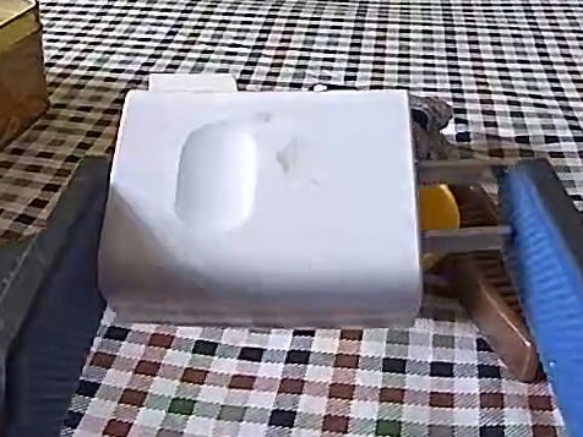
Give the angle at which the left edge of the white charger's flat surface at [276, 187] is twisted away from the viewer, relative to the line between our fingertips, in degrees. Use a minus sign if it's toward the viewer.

2

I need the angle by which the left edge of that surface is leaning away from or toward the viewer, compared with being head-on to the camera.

away by 4°

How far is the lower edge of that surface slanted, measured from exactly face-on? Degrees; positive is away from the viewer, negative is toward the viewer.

-26

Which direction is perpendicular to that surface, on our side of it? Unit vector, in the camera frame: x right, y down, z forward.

(-0.05, -0.40, -0.92)

